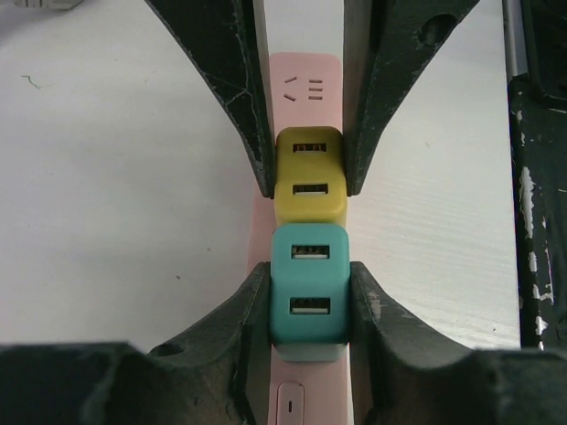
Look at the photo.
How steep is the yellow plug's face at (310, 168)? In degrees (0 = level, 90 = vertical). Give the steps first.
Normal (right, down, forward): x=-0.09, y=-0.43, z=-0.90
Up: x=-0.03, y=-0.47, z=-0.88
Result: 4°
